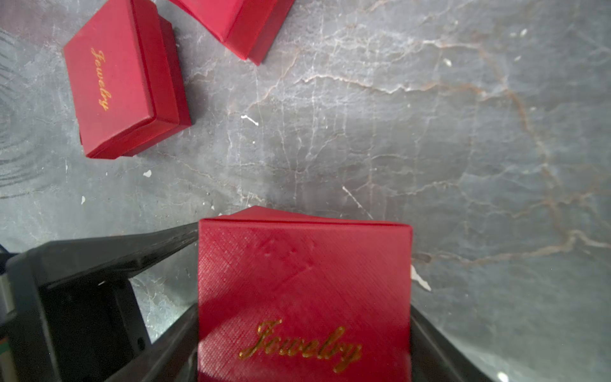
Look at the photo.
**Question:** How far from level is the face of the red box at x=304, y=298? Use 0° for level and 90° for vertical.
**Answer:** 21 degrees

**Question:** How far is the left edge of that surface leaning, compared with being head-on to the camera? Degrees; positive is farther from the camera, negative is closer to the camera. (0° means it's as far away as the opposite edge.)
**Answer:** 2

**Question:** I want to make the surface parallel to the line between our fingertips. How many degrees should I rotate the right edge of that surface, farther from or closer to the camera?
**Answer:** Turn it 3 degrees farther from the camera

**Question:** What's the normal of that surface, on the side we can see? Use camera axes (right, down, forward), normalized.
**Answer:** [-0.03, -0.09, -1.00]

